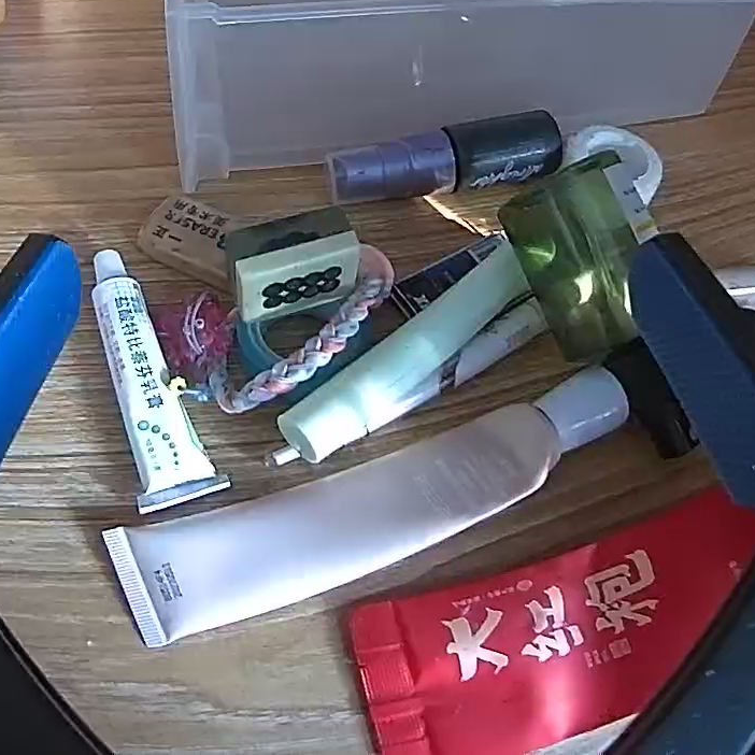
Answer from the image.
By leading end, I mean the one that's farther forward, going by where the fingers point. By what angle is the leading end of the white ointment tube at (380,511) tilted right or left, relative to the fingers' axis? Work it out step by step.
Ends: right (619,384); left (123,593)
Axis, left to right (right, down, forward): [0.90, -0.38, 0.23]
Fingers: [-0.04, -0.69, 0.73]
Result: 67° right
